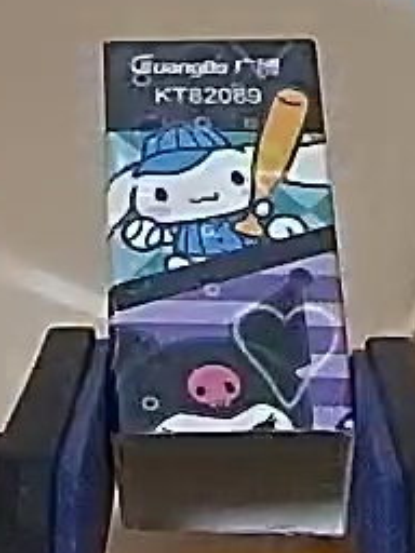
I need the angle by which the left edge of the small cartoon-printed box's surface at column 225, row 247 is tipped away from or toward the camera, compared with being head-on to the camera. Toward the camera by 2°.
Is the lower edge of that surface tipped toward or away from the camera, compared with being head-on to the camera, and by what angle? Toward the camera by 38°.
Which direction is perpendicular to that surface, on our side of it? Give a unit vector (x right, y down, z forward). (0.01, -0.59, -0.80)
